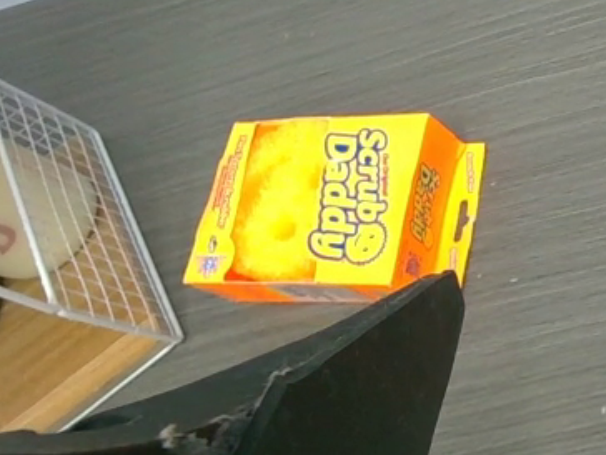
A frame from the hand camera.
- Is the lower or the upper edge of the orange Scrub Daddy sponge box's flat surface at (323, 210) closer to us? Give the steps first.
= Normal (right, down, forward): (-0.60, -0.35, -0.72)
Result: lower
